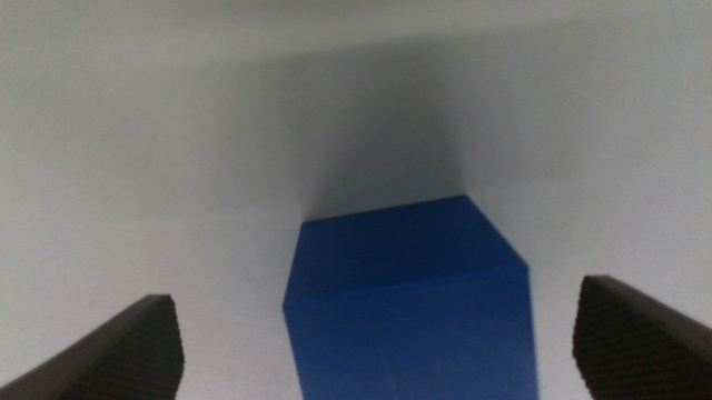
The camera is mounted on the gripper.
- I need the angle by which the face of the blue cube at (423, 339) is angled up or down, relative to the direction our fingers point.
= Up by 7 degrees.
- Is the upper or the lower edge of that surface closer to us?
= Upper.
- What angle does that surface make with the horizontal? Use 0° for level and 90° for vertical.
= 3 degrees.
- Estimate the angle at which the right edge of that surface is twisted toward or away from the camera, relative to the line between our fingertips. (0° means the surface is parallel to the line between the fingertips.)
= Away by 1 degree.
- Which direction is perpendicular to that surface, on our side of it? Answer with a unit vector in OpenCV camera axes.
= [0.02, 0.25, -0.97]
